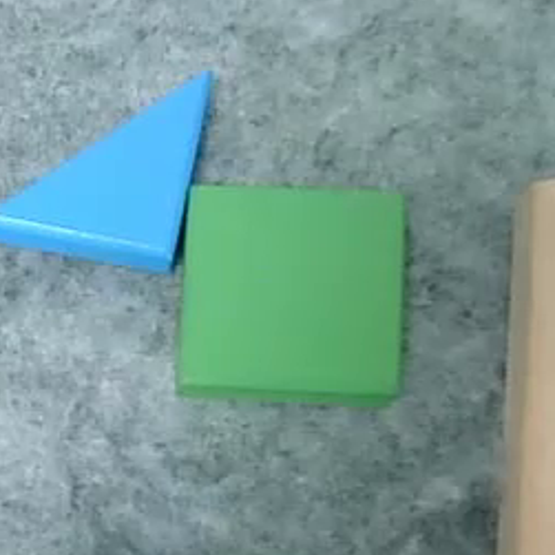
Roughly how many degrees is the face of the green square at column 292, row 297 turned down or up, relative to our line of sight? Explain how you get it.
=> Normal (right, down, forward): x=0.16, y=-0.30, z=-0.94
Result: Up by 17 degrees
